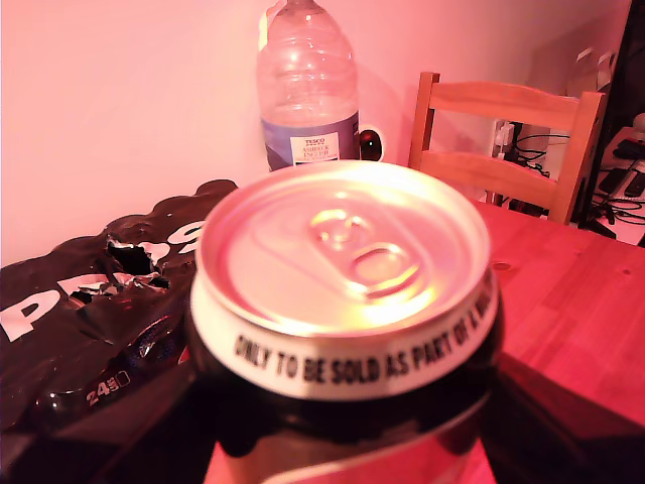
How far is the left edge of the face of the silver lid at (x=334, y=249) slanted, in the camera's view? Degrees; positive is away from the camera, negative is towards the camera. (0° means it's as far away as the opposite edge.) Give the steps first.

Normal (right, down, forward): (-0.05, -0.76, -0.65)
Result: 3

